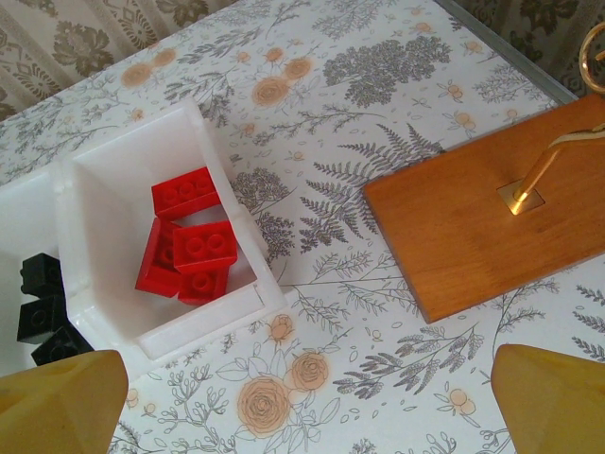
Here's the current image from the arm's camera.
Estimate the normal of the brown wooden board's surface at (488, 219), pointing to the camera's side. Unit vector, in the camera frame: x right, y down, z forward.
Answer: [-0.18, -0.41, -0.89]
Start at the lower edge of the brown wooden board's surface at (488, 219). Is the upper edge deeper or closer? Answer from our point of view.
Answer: Deeper.
